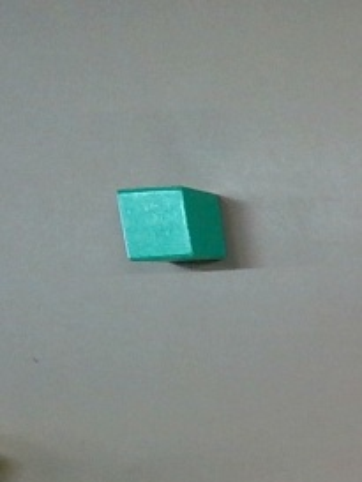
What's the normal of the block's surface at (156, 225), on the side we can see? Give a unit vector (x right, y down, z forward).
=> x=-0.50, y=-0.05, z=-0.86
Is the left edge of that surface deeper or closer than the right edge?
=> deeper
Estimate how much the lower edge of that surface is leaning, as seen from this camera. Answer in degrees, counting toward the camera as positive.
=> 4
